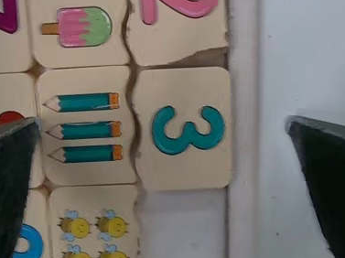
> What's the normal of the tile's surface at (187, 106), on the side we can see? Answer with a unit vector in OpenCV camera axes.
(0.08, 0.21, -0.97)
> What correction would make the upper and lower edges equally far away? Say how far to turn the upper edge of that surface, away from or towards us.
turn it 9° away from us
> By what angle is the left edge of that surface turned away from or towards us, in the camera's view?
7° towards
